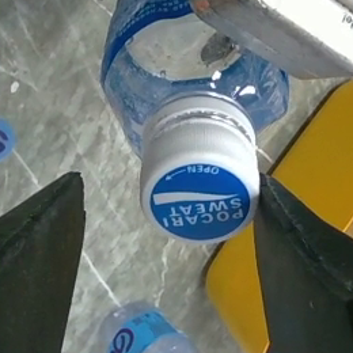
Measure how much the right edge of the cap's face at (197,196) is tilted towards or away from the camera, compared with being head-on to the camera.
2 deg away.

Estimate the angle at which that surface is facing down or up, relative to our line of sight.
37 deg down.

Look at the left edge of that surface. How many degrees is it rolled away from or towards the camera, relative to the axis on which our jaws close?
1 deg towards.

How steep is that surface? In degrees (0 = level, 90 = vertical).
30 deg.

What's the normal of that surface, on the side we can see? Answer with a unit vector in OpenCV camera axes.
(-0.01, 0.57, -0.82)

